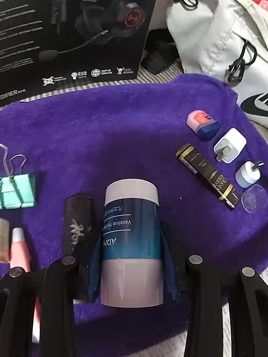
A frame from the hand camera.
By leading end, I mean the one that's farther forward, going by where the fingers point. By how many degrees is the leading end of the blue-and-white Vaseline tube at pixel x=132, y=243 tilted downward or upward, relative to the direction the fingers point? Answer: 49° up
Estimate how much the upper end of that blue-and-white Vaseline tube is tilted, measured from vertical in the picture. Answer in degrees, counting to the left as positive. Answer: 0
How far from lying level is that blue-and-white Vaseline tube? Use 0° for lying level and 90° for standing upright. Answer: 1°
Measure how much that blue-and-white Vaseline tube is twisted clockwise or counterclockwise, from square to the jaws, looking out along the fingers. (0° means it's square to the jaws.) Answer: 0°
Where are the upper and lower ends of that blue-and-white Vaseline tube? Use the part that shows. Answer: x=132, y=179 and x=132, y=307
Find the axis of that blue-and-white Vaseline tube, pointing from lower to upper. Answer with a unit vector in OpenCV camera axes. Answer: [0.00, -0.90, 0.44]
